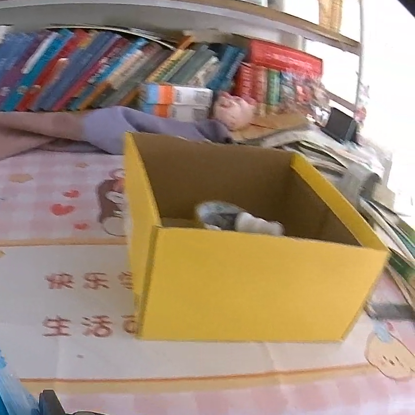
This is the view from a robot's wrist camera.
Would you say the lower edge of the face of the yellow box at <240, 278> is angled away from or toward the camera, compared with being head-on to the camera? Away.
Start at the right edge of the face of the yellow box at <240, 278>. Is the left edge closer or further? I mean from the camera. Closer.
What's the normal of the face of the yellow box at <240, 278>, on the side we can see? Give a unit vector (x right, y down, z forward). [0.26, 0.50, -0.83]
